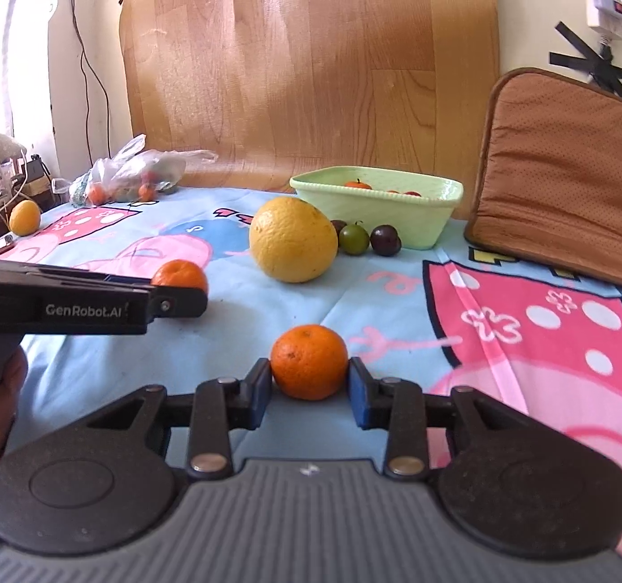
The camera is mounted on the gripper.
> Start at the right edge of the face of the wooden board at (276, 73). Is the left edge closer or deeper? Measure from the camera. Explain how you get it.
Normal (right, down, forward): x=-0.47, y=0.53, z=-0.71
Result: deeper
